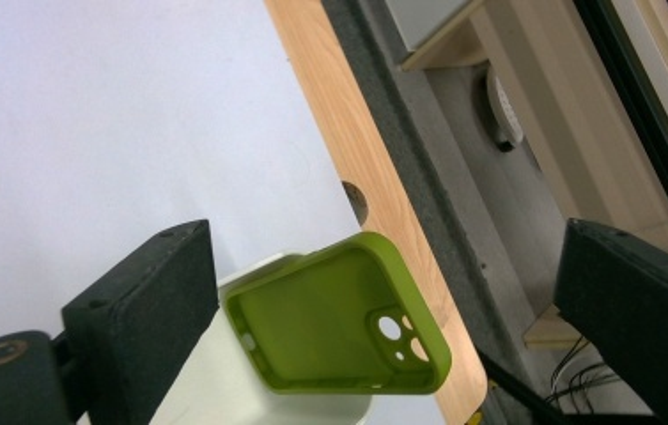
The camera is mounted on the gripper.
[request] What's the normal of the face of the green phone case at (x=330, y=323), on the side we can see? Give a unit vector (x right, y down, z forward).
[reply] x=-0.62, y=0.36, z=-0.69
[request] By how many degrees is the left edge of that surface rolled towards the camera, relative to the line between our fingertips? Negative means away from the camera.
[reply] -36
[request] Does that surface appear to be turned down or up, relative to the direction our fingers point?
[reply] down
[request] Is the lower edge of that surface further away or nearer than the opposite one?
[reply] further away
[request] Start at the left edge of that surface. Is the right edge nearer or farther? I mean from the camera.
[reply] nearer
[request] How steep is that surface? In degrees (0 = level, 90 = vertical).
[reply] 84°
